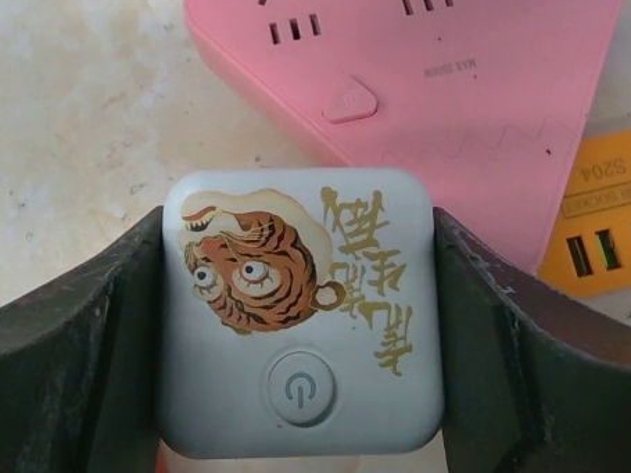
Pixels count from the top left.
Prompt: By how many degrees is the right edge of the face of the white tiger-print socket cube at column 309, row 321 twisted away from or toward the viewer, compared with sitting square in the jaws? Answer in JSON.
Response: {"direction": "away", "degrees": 2}

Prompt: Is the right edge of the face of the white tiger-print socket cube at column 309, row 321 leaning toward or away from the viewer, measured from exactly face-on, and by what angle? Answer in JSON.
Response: {"direction": "away", "degrees": 1}

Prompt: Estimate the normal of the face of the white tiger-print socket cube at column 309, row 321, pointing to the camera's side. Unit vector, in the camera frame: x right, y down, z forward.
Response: x=0.03, y=-0.11, z=-0.99

